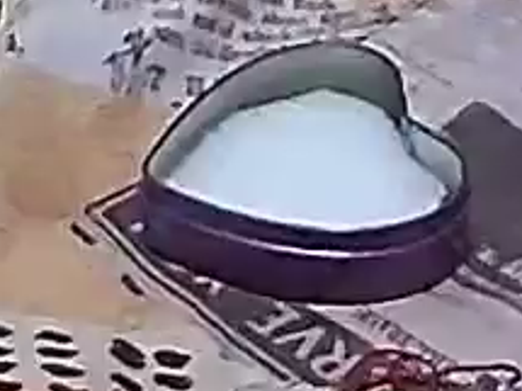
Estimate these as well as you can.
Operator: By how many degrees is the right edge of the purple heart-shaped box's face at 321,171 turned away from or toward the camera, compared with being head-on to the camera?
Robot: toward by 1°
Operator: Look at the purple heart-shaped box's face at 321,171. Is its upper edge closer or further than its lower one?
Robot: further
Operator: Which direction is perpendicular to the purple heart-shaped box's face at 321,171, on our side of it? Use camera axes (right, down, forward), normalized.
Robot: x=-0.03, y=-0.72, z=-0.69
